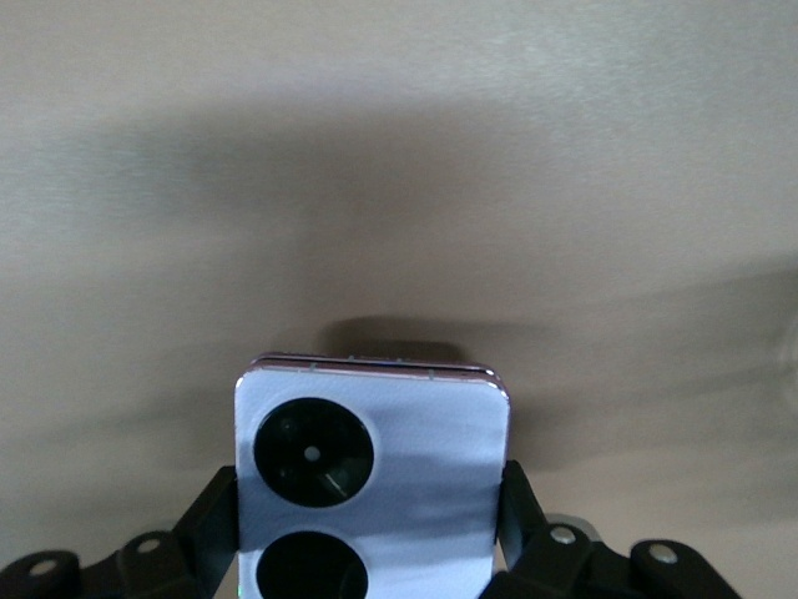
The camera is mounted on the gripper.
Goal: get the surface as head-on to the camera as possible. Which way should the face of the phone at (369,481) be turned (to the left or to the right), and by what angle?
turn it to the right by 3°
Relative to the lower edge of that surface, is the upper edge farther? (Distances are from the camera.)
nope
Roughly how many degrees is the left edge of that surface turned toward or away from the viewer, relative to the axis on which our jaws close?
0°
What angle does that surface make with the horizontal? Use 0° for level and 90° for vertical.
11°
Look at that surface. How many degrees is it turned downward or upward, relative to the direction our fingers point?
downward by 2°
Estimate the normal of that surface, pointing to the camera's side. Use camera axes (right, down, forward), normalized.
[0.00, 0.14, -0.99]
